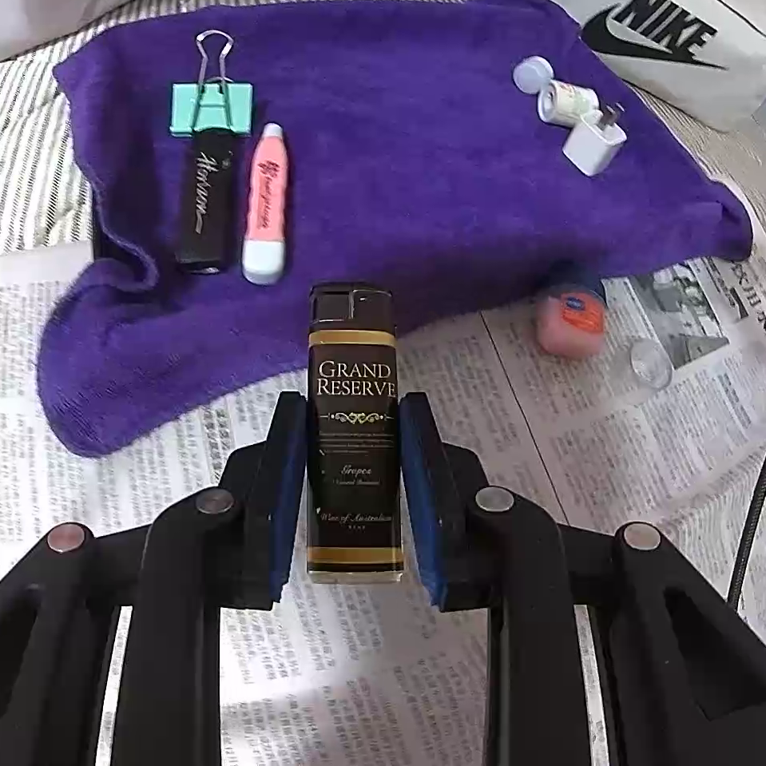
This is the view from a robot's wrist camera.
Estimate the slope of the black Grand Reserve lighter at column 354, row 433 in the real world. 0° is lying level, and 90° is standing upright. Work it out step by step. Ends: upper column 355, row 284; lower column 353, row 581
Axis, lower to upper (right, down, forward): x=-0.02, y=-0.96, z=0.27
Up: x=0.21, y=-0.33, z=-0.92
Result: 4°
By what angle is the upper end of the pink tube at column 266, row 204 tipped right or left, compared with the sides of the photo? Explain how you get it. Ends: upper column 274, row 123; lower column 261, row 285
Result: right by 5°
